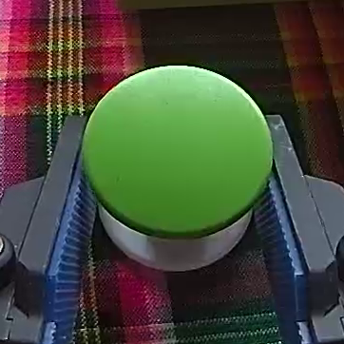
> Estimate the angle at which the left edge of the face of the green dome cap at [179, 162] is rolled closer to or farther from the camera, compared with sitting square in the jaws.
farther by 1°
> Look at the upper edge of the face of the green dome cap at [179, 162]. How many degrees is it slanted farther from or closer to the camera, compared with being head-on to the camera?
farther by 23°
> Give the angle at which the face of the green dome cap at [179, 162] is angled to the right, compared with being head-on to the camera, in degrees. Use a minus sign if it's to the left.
1
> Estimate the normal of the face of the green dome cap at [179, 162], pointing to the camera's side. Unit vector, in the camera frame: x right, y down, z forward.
x=0.00, y=-0.38, z=-0.93
